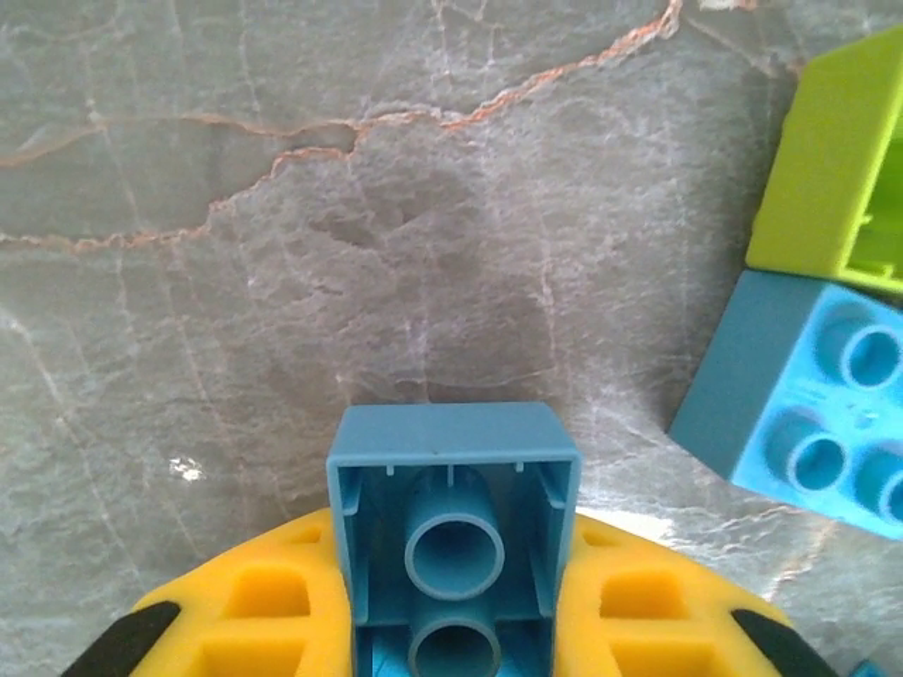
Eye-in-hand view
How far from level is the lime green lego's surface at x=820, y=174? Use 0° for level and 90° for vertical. 89°
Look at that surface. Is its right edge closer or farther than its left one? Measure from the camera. closer
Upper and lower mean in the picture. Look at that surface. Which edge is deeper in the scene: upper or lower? upper
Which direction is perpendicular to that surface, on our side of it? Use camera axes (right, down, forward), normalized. x=-0.97, y=-0.18, z=-0.16
